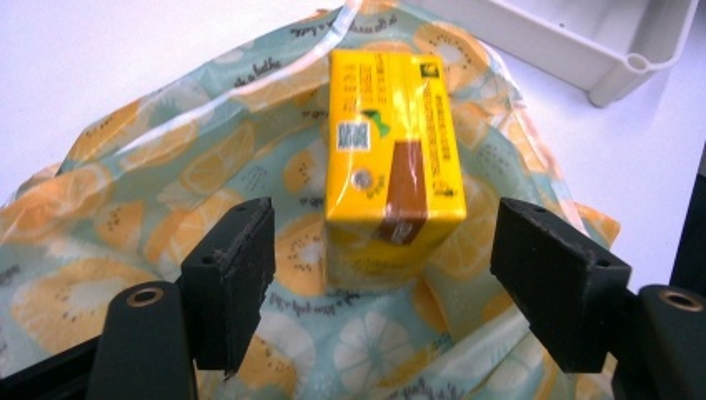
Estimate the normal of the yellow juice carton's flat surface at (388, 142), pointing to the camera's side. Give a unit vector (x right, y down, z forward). (0.07, -0.35, -0.93)
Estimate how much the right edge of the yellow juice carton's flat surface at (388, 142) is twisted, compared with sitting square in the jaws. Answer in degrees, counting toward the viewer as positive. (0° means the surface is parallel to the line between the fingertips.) -4
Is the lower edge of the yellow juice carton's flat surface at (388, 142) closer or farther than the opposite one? Closer.
